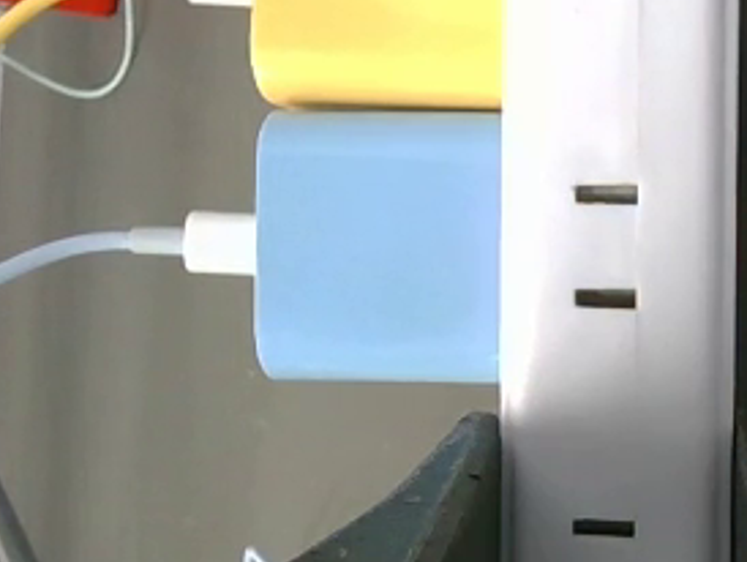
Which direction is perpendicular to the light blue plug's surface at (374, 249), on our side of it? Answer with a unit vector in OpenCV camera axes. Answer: [-0.37, 0.03, -0.93]
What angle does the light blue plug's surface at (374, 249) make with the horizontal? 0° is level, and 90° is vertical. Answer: 41 degrees.
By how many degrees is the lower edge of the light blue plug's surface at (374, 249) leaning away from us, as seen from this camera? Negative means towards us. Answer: 0
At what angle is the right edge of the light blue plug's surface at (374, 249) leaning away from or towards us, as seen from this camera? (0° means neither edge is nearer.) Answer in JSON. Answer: {"direction": "towards", "degrees": 21}
